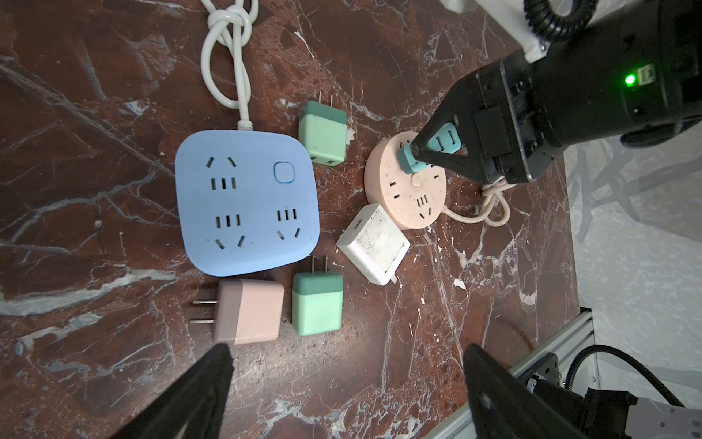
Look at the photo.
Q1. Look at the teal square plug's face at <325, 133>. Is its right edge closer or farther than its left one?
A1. Farther

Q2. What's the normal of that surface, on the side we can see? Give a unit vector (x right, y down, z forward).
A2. [0.51, 0.00, -0.86]

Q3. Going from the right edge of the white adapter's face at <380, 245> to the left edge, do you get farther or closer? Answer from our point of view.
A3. Closer

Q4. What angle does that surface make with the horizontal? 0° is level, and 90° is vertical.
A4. 0 degrees

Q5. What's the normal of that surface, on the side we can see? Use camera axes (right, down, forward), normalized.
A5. [0.50, -0.05, -0.86]

